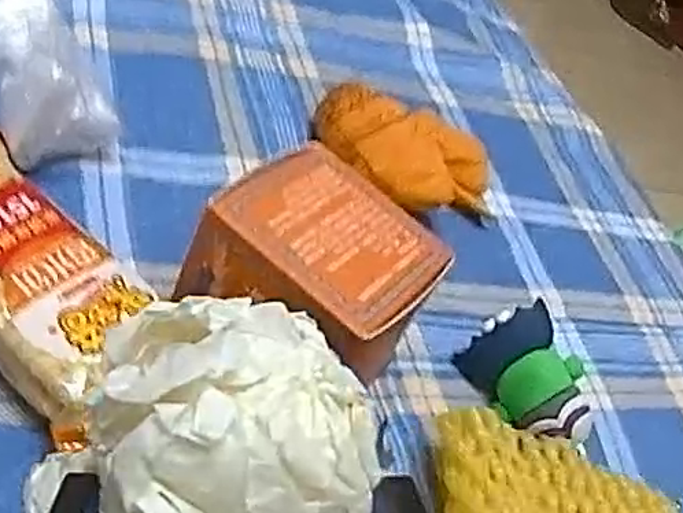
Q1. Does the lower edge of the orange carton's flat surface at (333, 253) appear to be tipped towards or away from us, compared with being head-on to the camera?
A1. towards us

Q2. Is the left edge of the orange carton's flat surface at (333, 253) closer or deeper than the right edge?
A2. closer

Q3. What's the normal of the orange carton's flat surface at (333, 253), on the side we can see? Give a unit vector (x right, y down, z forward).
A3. x=0.39, y=-0.64, z=-0.66

